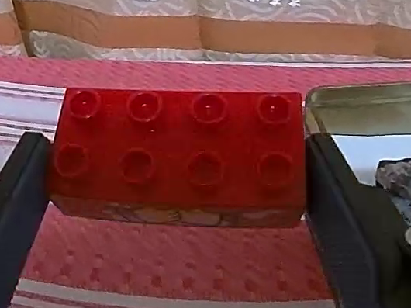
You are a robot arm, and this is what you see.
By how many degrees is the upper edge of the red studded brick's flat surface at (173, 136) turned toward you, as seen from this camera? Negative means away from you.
-23
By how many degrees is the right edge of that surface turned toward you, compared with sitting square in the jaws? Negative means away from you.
3
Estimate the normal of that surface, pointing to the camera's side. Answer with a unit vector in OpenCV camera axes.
x=0.01, y=-0.35, z=-0.94
